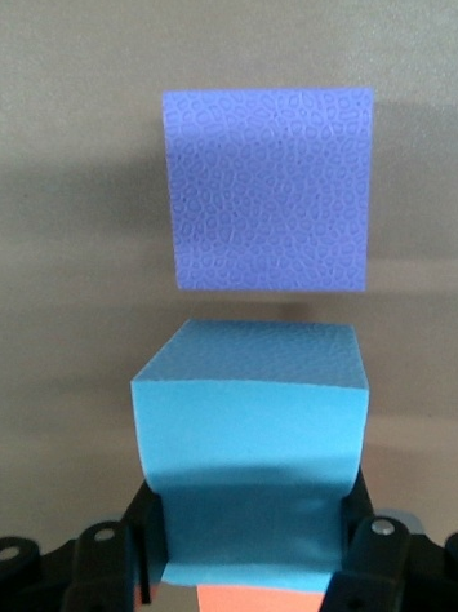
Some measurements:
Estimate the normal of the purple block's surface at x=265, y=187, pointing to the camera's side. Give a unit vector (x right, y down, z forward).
(-0.22, 0.35, -0.91)
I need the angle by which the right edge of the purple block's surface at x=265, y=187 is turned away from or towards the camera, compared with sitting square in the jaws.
7° towards
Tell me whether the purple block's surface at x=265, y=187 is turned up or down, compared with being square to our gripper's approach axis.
down
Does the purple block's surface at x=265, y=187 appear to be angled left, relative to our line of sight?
yes
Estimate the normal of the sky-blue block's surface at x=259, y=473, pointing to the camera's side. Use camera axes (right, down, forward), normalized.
(-0.17, 0.23, -0.96)
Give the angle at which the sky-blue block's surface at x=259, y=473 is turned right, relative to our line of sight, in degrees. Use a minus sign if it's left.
-7
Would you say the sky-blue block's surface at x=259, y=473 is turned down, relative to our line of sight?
yes
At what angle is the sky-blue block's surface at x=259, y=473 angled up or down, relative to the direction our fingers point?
7° down
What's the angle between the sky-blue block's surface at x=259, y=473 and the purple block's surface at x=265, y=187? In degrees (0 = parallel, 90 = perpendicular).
8°
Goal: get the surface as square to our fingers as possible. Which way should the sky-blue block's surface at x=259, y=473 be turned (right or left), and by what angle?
turn it 3° right
